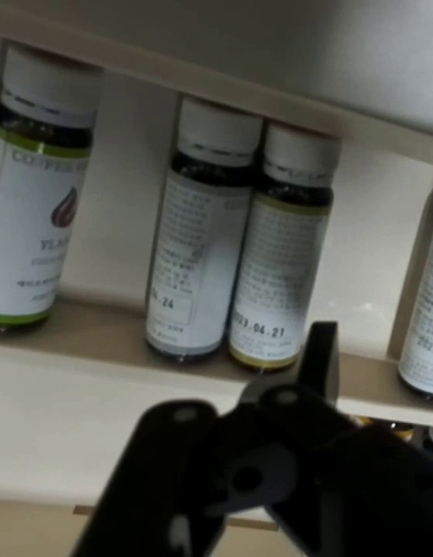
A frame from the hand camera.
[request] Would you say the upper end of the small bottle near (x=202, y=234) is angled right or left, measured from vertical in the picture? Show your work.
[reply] Ends: upper (x=222, y=105); lower (x=183, y=362)
Result: Right
